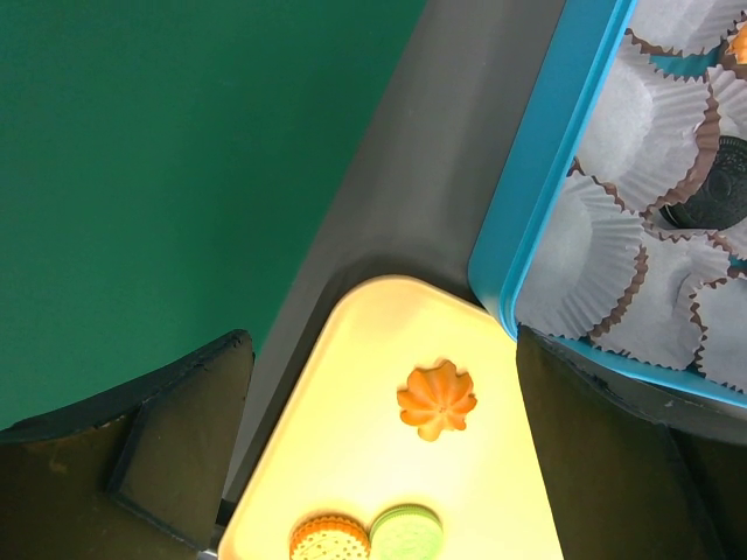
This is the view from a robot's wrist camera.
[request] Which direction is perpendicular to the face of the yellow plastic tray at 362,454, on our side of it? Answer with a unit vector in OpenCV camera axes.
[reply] x=0.06, y=0.29, z=-0.96
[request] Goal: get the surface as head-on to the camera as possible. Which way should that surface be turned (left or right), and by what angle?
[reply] turn it left by 3°
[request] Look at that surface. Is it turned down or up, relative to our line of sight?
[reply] down
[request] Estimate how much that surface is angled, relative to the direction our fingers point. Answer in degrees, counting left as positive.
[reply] -6
